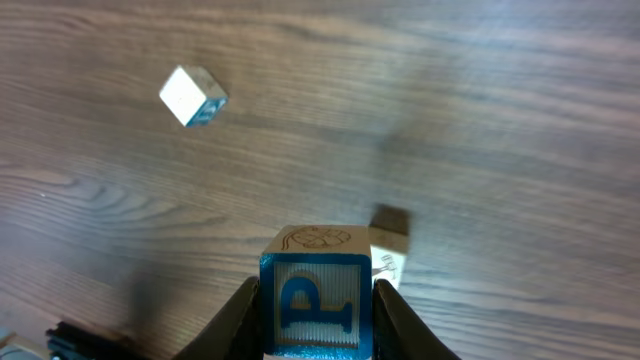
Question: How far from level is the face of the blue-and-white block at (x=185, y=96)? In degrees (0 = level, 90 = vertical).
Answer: 3 deg

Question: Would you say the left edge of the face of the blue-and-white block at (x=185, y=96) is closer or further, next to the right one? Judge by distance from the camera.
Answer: further

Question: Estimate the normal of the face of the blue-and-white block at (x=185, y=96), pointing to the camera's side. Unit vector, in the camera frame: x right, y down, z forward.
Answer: (-0.28, 0.24, -0.93)

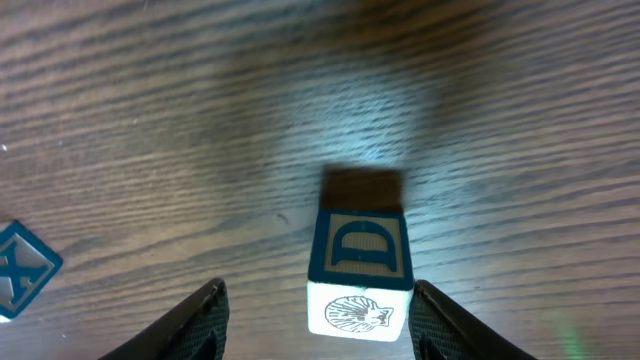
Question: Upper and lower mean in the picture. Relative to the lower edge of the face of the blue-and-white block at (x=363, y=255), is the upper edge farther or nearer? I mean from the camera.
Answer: farther

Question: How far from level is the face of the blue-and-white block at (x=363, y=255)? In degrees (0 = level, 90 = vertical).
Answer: 87 deg

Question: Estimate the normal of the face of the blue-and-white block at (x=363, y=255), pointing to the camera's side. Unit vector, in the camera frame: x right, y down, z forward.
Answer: (-0.04, -0.74, -0.67)

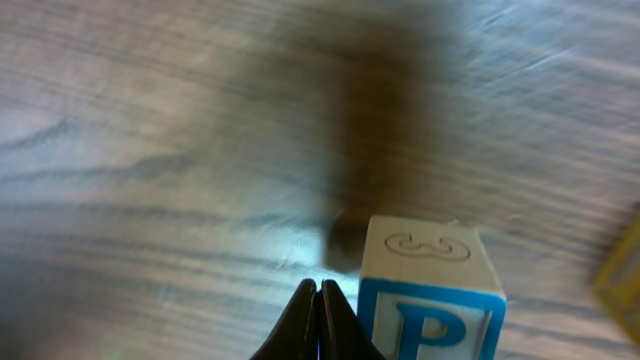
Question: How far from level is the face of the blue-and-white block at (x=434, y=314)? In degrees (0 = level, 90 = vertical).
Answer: 6 deg

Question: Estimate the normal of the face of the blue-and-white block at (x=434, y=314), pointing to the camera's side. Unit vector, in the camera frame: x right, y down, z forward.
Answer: (-0.13, 0.28, -0.95)

